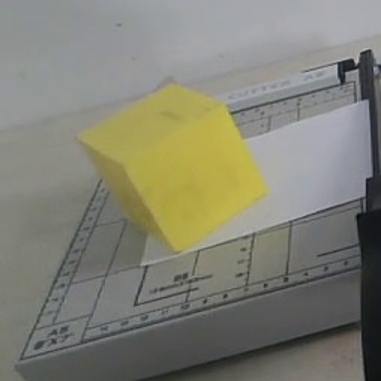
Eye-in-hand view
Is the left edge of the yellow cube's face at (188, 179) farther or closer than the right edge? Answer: Closer.
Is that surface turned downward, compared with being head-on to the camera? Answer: Yep.
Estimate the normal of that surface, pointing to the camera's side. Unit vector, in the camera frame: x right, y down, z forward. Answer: x=0.44, y=0.27, z=-0.86
